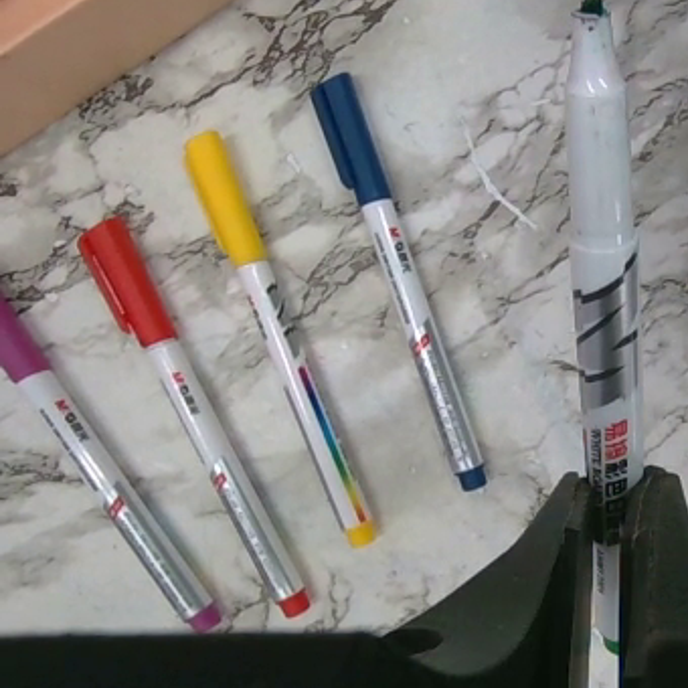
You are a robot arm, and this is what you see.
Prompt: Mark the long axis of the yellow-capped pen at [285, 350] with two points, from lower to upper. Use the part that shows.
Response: [365, 545] and [197, 135]

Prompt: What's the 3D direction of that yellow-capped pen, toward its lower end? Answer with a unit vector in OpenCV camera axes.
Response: [0.34, 0.94, -0.04]

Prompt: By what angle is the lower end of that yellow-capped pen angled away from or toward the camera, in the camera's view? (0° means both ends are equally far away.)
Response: 3° toward

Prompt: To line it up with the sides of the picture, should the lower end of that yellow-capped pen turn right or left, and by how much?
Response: turn it 22° left

